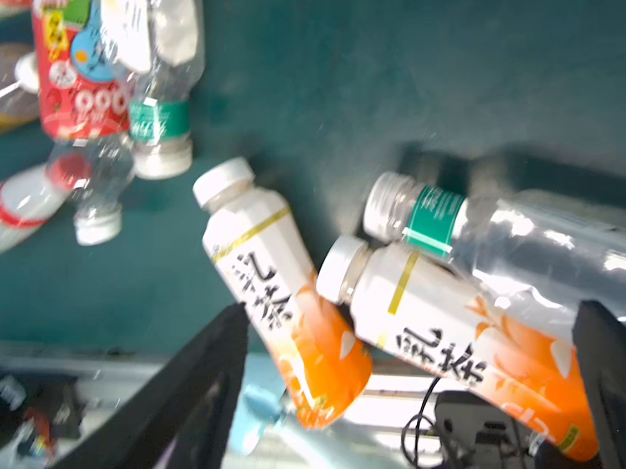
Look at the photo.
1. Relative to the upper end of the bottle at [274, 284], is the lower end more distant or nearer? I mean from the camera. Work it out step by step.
Ends: lower [342, 413]; upper [212, 168]
Axis, upper to lower (right, down, forward): x=0.51, y=0.85, z=0.10
Result: More distant
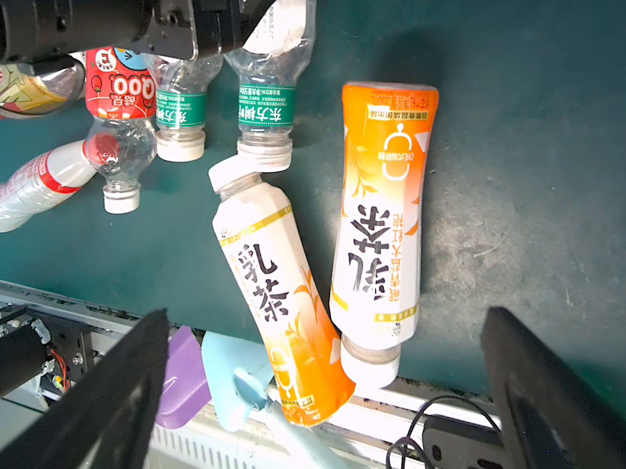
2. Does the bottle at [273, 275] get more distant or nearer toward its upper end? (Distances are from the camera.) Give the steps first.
Ends: upper [228, 158]; lower [327, 418]
Axis, lower to upper (right, down, forward): x=-0.39, y=-0.90, z=-0.18
Result: Nearer
